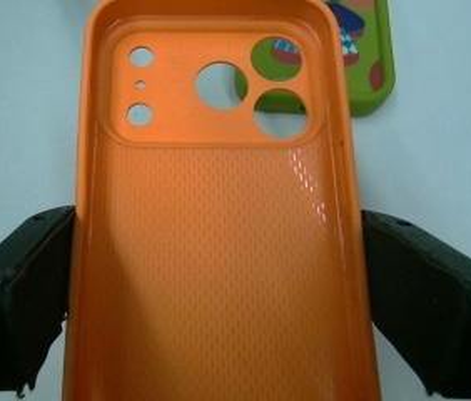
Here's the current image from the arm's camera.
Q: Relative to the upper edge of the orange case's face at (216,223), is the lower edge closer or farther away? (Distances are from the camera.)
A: closer
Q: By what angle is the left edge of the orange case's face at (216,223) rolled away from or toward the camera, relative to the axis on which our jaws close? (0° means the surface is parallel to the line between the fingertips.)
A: away by 1 degree
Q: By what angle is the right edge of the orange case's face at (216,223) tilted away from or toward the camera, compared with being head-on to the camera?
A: away by 6 degrees
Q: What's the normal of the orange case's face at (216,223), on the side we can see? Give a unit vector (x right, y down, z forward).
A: (0.15, -0.21, -0.97)
